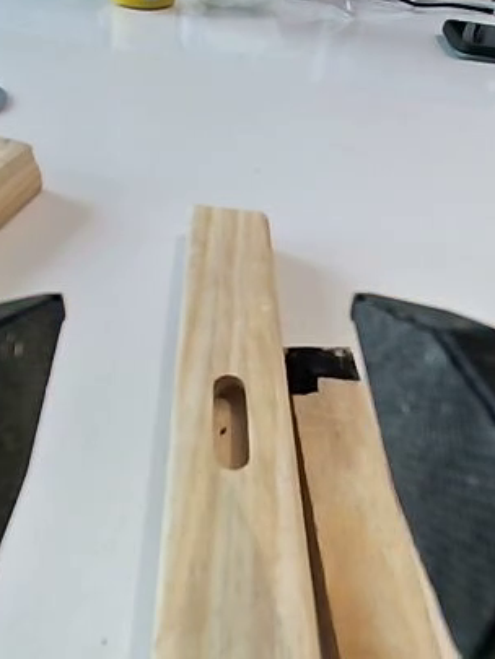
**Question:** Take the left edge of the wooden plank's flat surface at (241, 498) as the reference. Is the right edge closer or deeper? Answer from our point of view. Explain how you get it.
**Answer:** Normal (right, down, forward): x=0.13, y=-0.66, z=-0.74
Result: deeper

